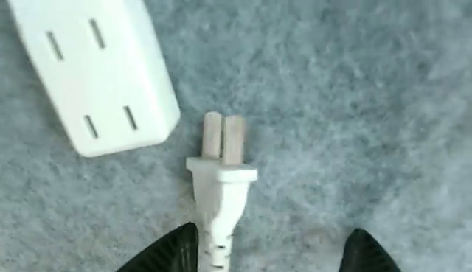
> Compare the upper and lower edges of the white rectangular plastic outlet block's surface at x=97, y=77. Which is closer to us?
The upper edge.
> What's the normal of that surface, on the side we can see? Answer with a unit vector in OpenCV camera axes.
[0.00, 0.37, -0.93]
